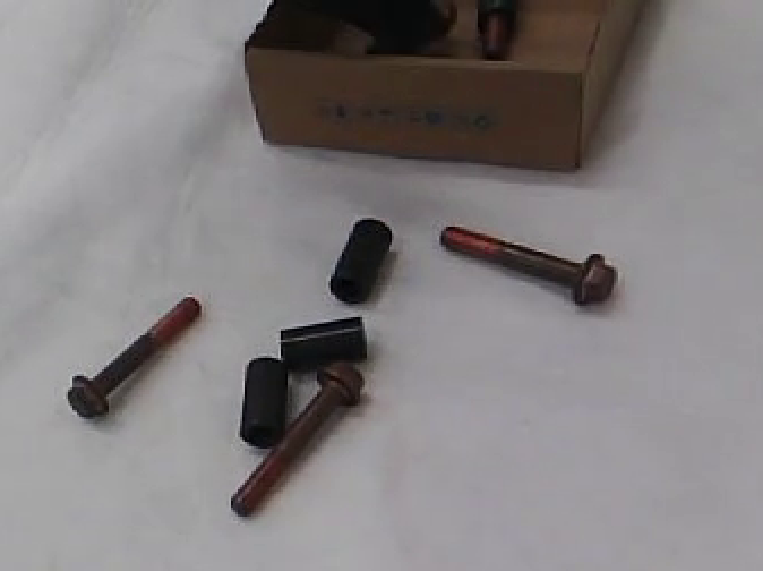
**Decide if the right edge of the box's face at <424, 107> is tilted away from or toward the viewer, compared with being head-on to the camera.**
Toward the viewer

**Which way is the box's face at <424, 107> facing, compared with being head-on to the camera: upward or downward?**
Downward

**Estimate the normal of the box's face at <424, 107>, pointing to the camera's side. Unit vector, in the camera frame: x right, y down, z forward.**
[-0.36, 0.68, -0.64]

